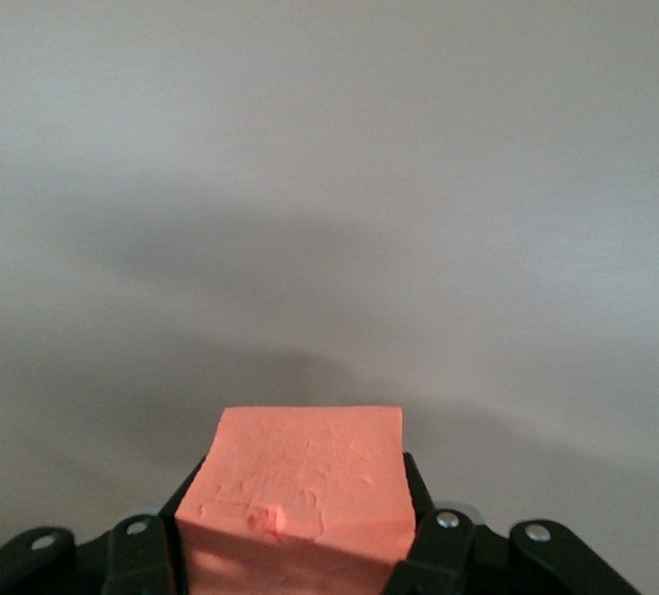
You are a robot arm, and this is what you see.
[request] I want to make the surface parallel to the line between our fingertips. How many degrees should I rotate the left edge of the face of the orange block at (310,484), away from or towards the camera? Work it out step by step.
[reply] Normal (right, down, forward): x=-0.02, y=-0.93, z=-0.36
Line between the fingertips: x=1.00, y=-0.01, z=-0.01
Result: 0°
